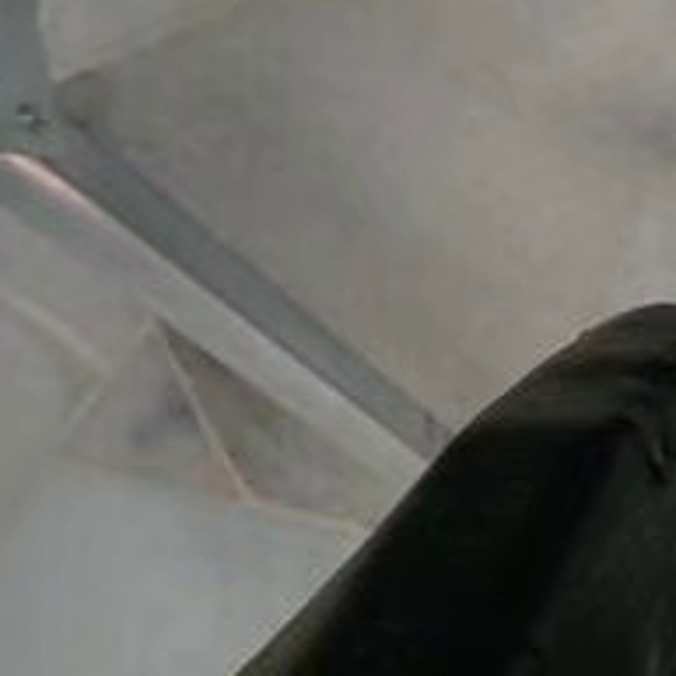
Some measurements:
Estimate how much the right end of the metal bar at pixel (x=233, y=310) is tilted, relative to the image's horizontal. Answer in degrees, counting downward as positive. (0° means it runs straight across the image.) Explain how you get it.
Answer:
Ends: right (x=429, y=459); left (x=9, y=140)
Result: 37
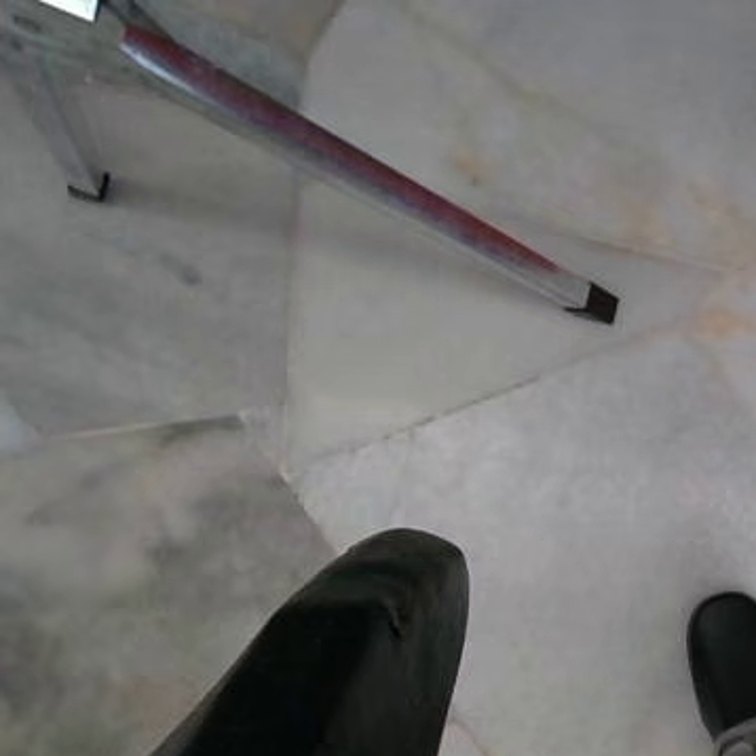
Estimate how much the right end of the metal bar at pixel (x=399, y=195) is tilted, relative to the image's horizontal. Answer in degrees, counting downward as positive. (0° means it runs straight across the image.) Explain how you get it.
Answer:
Ends: right (x=615, y=315); left (x=121, y=40)
Result: 29
